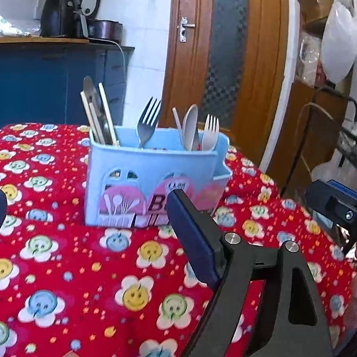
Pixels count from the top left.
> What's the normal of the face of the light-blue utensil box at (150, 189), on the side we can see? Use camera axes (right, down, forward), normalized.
[0.37, 0.54, -0.75]
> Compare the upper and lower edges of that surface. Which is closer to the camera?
Upper
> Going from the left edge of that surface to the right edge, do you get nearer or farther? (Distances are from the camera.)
Farther
